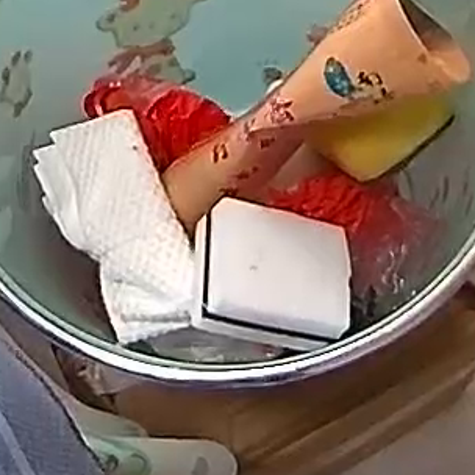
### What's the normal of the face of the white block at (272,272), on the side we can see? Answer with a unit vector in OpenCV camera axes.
[0.36, -0.41, -0.84]

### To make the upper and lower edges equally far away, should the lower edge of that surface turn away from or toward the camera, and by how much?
Turn it away from the camera by 25 degrees.

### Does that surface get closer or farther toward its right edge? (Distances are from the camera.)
Farther.

